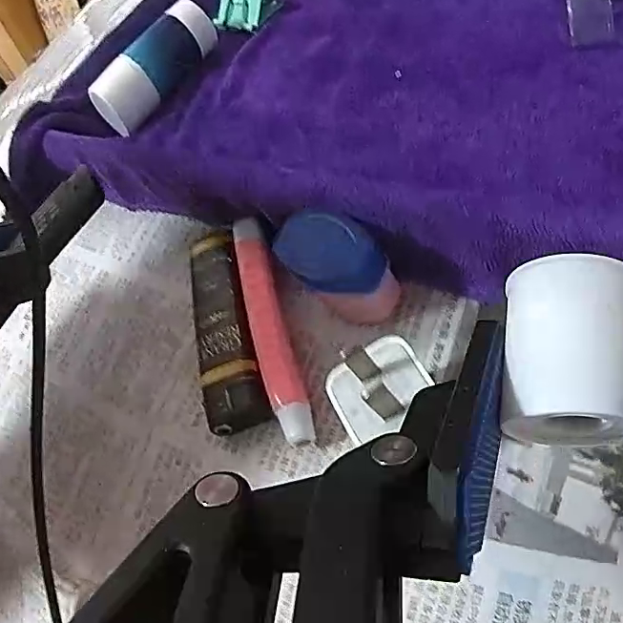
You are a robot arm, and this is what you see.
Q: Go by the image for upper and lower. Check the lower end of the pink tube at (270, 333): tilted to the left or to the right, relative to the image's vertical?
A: right
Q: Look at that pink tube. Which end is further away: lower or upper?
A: upper
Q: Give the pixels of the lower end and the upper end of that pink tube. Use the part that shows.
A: (304, 445) and (244, 219)
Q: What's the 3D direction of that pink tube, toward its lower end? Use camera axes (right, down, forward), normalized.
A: (0.24, 0.80, -0.54)
